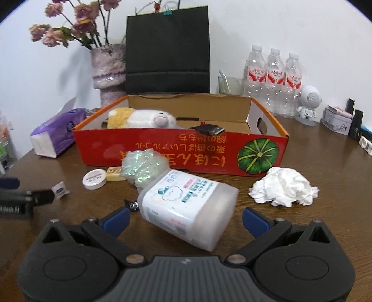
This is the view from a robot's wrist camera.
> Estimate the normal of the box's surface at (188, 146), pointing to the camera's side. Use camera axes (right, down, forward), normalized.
(-0.12, 0.54, -0.83)
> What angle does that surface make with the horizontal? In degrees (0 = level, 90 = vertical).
87 degrees
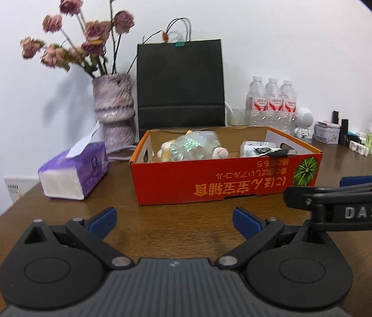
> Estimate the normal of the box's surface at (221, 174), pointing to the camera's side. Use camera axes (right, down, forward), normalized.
(0.08, 0.40, -0.91)
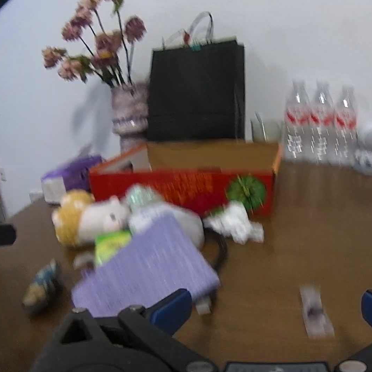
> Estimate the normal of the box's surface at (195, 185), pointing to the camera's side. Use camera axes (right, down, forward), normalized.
(-0.35, 0.38, -0.86)
